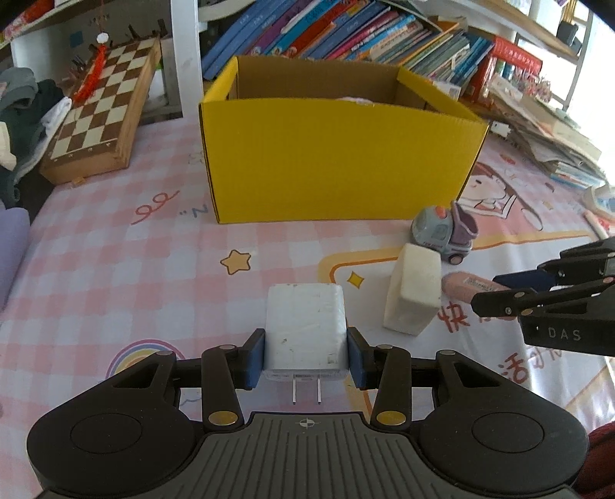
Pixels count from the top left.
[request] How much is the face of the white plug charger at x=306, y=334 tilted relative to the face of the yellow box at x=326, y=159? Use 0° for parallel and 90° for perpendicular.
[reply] 89 degrees
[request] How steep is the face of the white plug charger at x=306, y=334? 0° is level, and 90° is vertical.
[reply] 7 degrees
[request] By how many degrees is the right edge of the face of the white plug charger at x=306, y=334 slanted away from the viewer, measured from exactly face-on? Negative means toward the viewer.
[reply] -4
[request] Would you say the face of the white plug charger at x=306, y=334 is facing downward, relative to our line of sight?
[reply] no
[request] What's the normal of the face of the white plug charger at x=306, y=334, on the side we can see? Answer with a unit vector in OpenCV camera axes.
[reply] [-0.06, -0.66, -0.75]
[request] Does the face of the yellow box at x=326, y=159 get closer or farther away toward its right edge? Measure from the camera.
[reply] farther away
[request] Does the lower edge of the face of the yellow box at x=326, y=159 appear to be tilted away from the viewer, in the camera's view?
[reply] yes
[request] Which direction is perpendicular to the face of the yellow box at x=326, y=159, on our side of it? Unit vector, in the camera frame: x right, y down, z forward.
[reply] [0.11, 0.76, -0.65]
